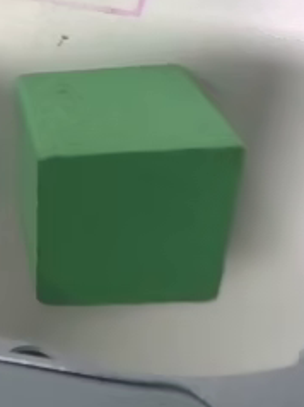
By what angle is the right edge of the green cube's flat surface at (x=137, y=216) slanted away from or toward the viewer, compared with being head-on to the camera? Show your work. Normal (right, down, forward): [0.28, 0.52, -0.81]
Result: 18 degrees away
